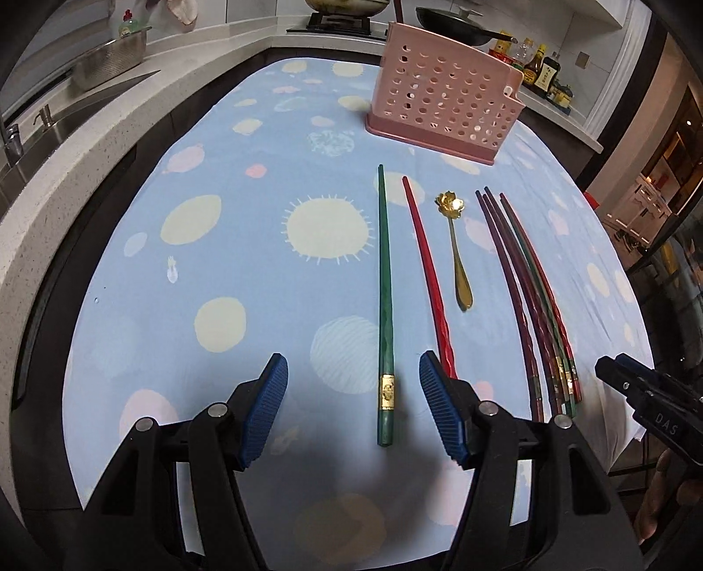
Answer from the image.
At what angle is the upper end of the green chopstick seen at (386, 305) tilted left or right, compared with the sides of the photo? Left by 1°
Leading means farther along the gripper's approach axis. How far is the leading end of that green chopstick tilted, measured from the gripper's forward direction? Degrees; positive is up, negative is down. 42
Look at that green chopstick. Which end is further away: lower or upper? The upper end
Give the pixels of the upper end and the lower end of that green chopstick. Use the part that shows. (380, 164) and (385, 446)
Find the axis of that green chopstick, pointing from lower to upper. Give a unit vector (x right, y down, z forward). (0.05, -0.85, 0.53)
